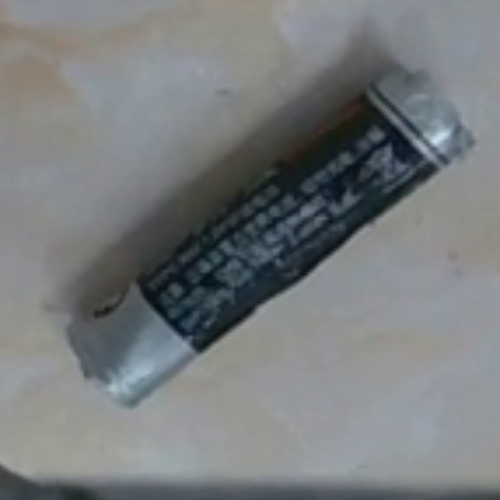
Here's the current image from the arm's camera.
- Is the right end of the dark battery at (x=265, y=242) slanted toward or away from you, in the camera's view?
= Toward me.
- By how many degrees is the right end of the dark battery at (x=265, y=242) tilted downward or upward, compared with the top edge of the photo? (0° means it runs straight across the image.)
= 38 deg upward.
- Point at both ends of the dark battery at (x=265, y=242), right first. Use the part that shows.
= (x=447, y=98) and (x=90, y=379)
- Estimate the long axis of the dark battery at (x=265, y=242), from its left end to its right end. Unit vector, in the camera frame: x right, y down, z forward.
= [0.76, -0.63, -0.15]
